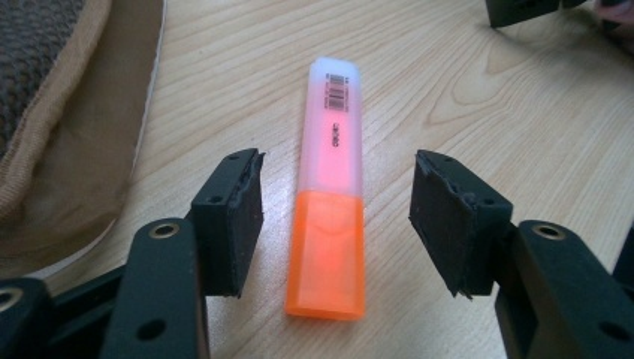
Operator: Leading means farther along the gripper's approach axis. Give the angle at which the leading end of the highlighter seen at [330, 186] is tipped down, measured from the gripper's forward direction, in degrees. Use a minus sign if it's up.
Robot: -38
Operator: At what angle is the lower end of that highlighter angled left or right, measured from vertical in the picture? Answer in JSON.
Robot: {"direction": "left", "degrees": 1}
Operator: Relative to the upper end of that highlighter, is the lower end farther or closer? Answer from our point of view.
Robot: Closer
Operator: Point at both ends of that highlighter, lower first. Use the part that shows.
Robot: [327, 318] and [333, 57]
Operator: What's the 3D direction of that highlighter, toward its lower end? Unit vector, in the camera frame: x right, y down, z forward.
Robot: x=-0.04, y=0.82, z=-0.57
